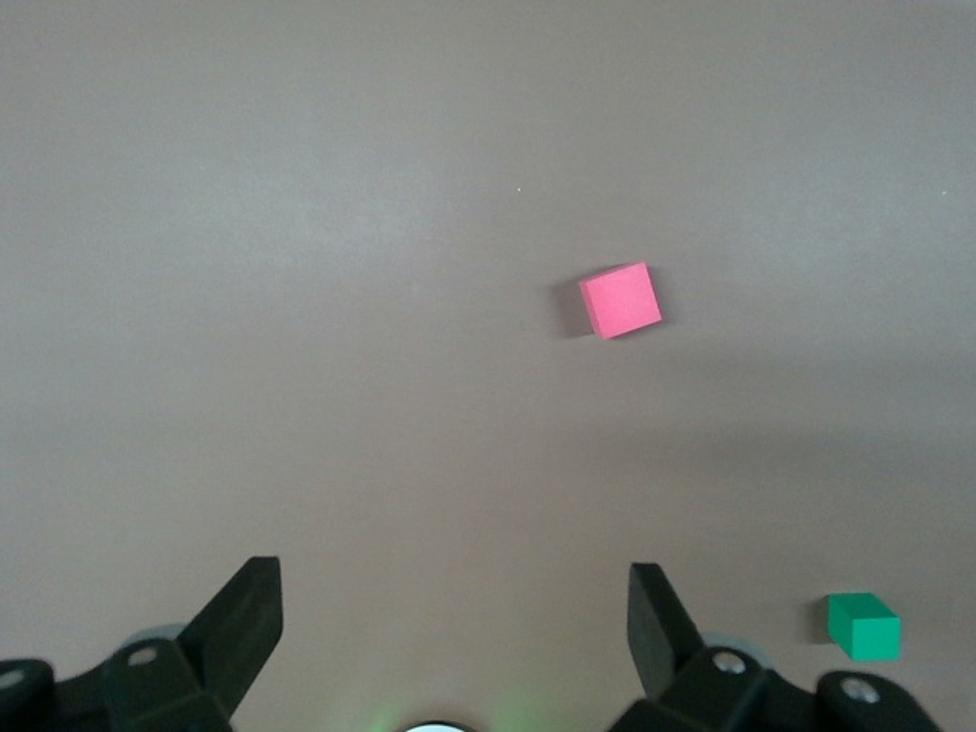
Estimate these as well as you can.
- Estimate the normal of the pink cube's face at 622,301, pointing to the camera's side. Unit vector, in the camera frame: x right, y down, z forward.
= [-0.07, 0.14, -0.99]
